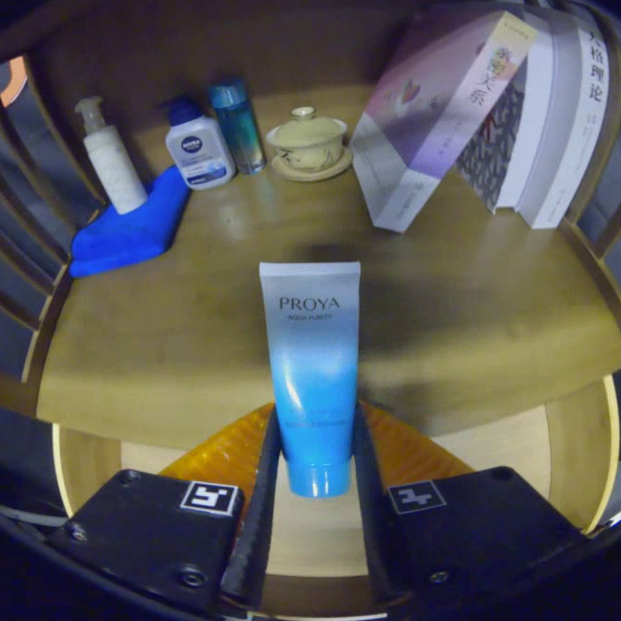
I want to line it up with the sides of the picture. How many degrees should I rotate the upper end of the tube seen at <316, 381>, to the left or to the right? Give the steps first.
Ends: upper <314, 261>; lower <319, 498>
Result: Turn it 1 deg right.
